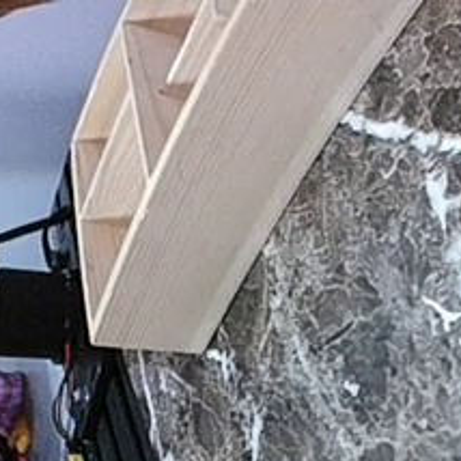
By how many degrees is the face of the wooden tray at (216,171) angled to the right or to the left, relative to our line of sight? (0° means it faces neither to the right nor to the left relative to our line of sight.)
to the right by 14 deg
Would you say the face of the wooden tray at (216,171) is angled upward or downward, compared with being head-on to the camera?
downward
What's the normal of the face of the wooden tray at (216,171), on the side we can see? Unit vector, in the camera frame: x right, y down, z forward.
x=0.22, y=0.63, z=-0.74
